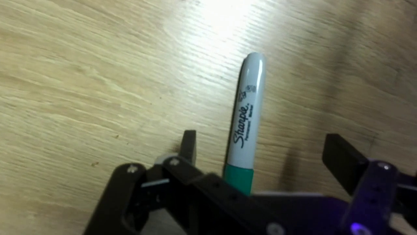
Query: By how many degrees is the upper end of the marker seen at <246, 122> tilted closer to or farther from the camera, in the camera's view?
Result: 4° farther from the camera
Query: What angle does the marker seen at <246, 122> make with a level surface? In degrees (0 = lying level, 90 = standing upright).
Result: 3°
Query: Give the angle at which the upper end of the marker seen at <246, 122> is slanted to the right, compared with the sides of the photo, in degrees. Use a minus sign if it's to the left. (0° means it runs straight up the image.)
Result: 9
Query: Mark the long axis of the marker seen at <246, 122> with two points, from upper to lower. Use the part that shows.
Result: <256, 52> and <235, 192>
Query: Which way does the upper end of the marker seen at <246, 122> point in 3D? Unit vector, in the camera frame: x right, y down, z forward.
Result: x=0.16, y=-0.99, z=0.06
